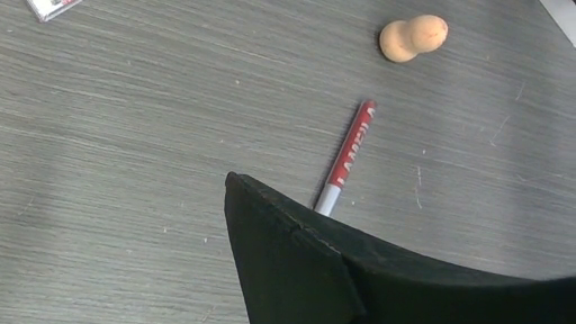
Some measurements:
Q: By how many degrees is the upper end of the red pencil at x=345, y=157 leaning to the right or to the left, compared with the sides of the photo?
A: right by 24 degrees
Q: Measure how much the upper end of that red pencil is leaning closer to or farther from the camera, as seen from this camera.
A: farther by 29 degrees
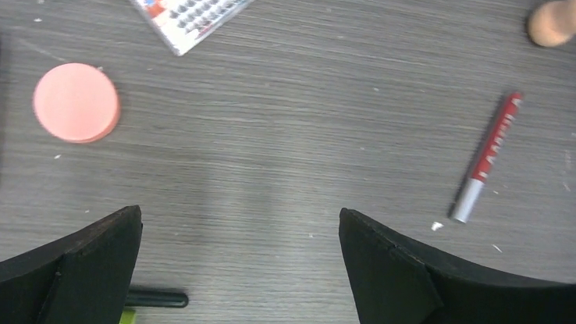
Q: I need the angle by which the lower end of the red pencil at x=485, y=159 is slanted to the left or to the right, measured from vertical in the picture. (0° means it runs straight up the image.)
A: left by 24 degrees
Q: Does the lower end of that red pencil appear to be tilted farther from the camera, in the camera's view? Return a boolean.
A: false
